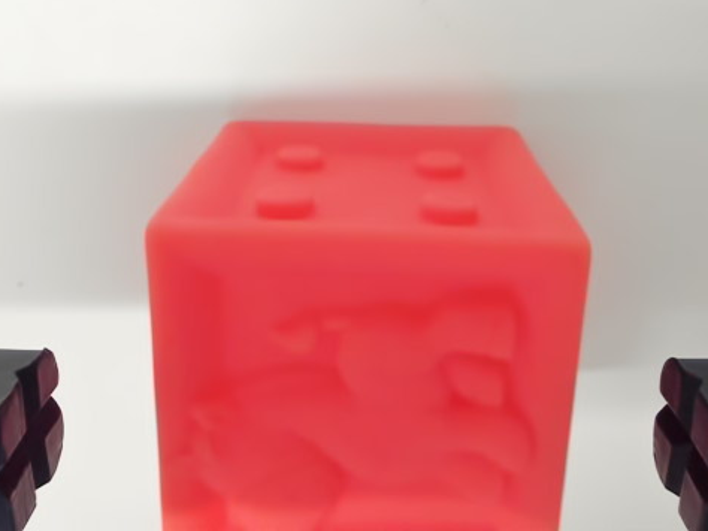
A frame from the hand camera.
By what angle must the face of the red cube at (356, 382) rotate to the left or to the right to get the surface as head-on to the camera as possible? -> 0°
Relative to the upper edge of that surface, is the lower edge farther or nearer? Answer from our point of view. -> Farther
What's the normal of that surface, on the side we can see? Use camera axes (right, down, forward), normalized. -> (0.00, 0.40, -0.92)
